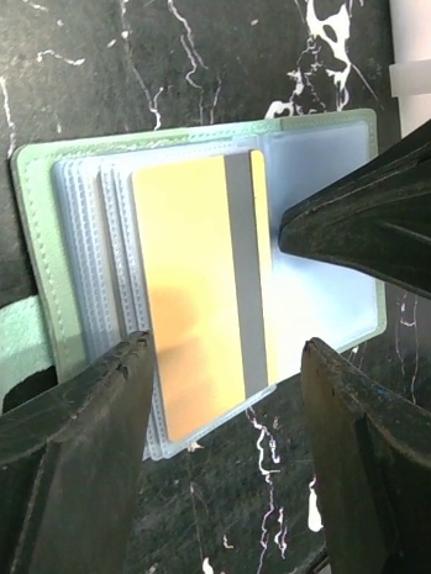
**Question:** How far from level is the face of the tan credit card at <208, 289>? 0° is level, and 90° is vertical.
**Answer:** 2 deg

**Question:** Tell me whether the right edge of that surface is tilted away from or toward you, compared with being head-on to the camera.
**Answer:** away from me

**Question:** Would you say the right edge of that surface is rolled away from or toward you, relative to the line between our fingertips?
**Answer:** away from me

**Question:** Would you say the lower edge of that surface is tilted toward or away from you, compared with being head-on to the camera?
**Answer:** away from me

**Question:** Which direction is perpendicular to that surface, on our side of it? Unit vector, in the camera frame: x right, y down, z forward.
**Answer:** [0.66, 0.12, -0.74]

